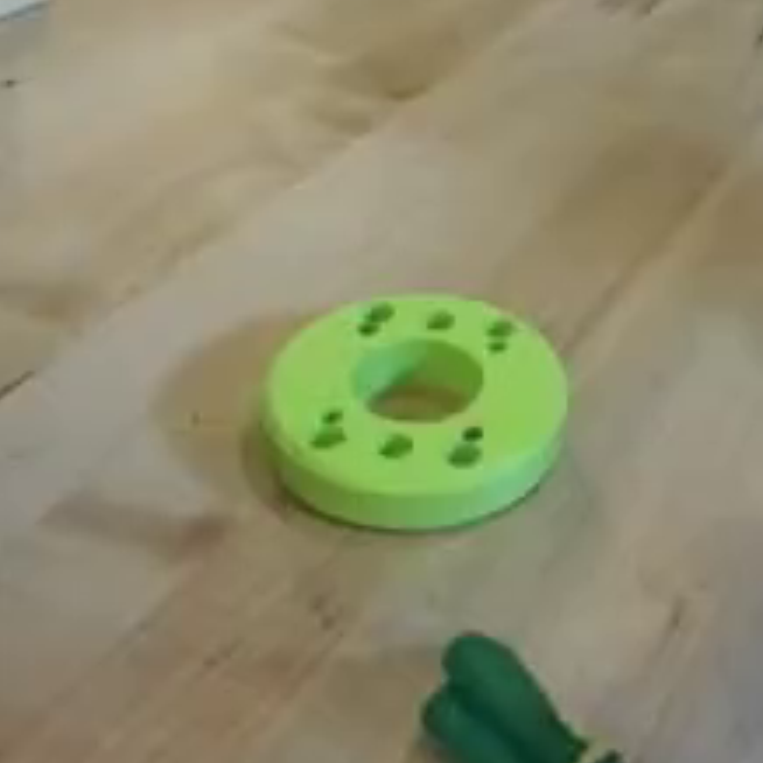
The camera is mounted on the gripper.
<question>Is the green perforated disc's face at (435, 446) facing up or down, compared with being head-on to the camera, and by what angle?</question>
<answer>45 deg up.</answer>
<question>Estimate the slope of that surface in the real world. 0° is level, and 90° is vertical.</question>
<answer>1 deg.</answer>
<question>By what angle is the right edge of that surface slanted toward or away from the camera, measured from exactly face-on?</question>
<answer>0 deg.</answer>
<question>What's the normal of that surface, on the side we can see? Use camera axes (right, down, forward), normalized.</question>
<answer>(-0.02, -0.74, -0.67)</answer>
